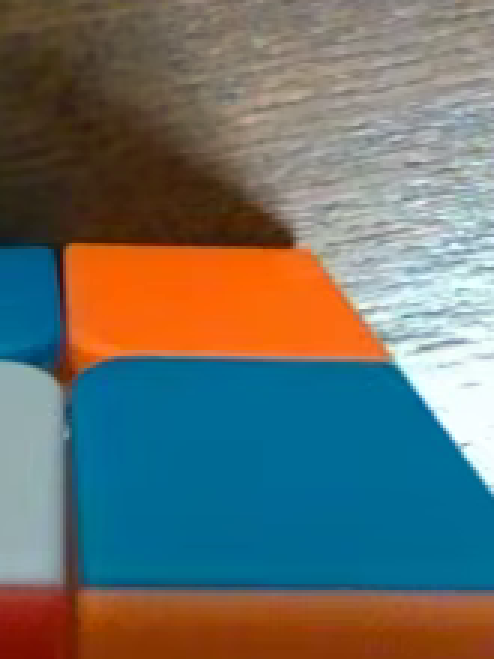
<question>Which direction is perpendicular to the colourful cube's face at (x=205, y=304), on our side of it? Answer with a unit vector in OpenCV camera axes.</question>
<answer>[0.07, -0.90, -0.42]</answer>
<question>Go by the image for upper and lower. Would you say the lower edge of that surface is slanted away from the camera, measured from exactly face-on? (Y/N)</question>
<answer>N</answer>
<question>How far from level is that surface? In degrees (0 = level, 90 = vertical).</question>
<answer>89 deg</answer>
